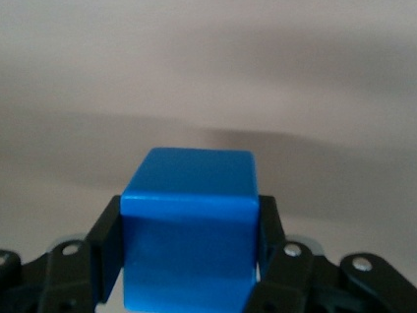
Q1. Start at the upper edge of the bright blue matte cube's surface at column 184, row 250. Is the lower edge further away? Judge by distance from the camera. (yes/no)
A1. Yes

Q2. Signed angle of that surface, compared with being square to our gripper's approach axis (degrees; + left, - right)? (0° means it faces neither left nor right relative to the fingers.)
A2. 1

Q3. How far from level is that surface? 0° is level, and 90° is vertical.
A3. 8°

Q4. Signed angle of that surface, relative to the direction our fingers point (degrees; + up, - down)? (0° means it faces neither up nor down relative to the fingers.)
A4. 1

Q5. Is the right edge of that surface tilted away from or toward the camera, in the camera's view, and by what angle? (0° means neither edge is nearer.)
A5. Toward by 7°

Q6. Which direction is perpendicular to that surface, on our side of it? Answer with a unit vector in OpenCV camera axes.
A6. x=-0.05, y=0.30, z=-0.95

